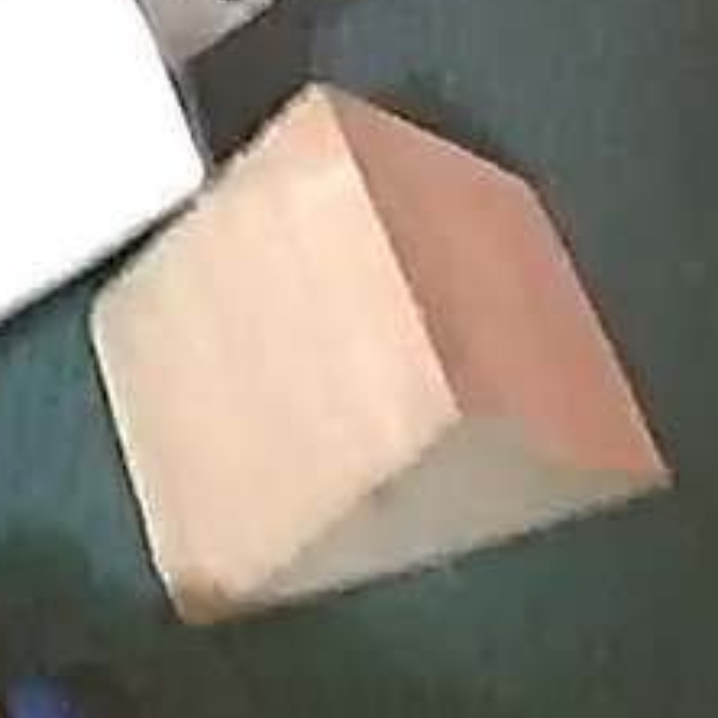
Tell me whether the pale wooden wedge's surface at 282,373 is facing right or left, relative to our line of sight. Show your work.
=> Normal (right, down, forward): (-0.60, -0.18, -0.78)
Result: Left.
